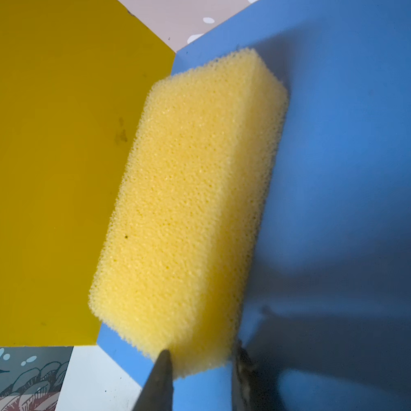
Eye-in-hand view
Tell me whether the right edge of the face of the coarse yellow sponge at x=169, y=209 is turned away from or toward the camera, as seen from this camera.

Toward

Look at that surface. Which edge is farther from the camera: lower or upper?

Upper

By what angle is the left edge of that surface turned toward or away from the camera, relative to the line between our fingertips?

Away by 38°

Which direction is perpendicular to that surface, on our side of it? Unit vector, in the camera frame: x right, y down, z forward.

(-0.60, -0.26, -0.75)

